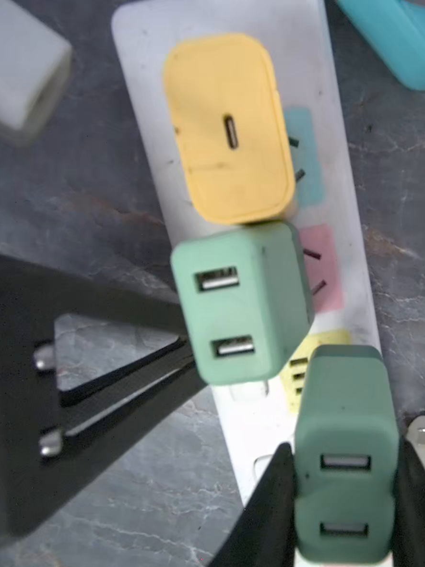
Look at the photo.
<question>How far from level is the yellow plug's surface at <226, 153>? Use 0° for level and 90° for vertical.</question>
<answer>7°.</answer>
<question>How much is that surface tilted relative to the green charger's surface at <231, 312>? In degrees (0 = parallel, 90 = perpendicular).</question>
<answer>5°.</answer>
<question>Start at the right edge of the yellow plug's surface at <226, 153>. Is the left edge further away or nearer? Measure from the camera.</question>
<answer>Further away.</answer>
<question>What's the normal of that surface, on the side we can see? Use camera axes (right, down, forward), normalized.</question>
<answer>[-0.26, 0.10, -0.96]</answer>
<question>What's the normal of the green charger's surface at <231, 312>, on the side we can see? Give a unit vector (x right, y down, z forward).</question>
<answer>[-0.32, 0.17, -0.93]</answer>
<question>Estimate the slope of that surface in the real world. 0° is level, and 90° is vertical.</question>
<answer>2°.</answer>
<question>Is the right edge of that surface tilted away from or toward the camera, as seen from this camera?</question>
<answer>Toward.</answer>
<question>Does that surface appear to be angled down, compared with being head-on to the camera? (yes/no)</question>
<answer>Yes.</answer>
